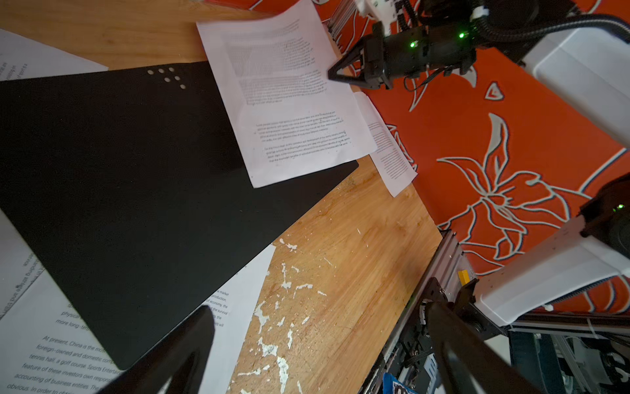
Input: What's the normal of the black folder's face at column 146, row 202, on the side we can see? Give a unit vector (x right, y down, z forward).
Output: (0.55, -0.33, -0.77)
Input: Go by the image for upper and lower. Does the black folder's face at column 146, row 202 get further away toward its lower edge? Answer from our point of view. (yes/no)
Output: No
